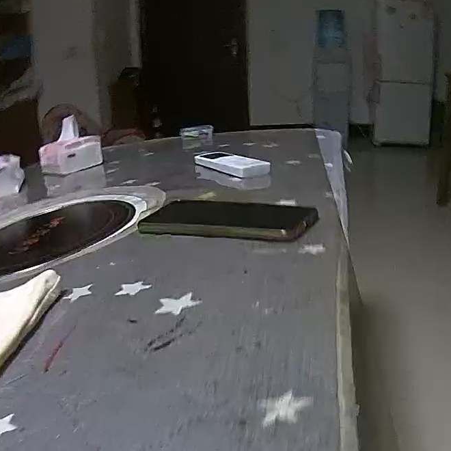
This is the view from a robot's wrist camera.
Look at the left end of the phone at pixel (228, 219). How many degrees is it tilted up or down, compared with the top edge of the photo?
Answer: 3° up
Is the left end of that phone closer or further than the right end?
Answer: further
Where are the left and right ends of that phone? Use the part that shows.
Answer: (138, 216) and (317, 227)
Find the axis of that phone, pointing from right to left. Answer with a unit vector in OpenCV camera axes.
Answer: (-0.89, -0.07, 0.46)
